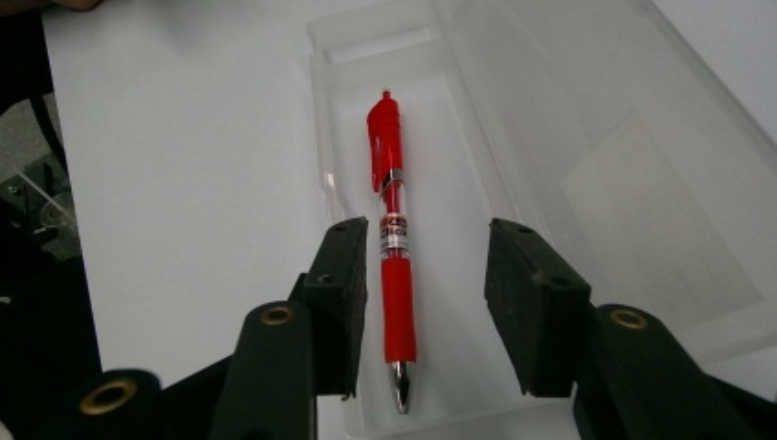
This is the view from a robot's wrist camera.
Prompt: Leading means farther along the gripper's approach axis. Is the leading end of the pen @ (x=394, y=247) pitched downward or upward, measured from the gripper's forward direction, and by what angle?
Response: upward by 43 deg

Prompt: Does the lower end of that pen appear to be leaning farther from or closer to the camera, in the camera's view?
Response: closer to the camera

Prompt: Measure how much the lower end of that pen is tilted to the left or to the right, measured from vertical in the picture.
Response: to the right by 4 deg

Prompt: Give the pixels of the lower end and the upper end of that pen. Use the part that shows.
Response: (x=406, y=413) and (x=382, y=90)

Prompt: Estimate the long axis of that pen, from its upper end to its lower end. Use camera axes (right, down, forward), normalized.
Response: [0.06, 0.87, -0.49]

